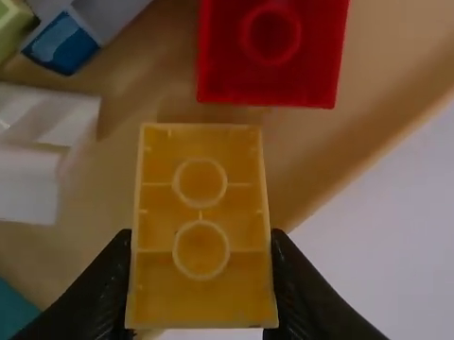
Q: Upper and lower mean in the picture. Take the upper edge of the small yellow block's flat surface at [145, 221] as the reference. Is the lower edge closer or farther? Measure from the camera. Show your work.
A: Normal (right, down, forward): x=0.08, y=-0.36, z=-0.93
Result: closer
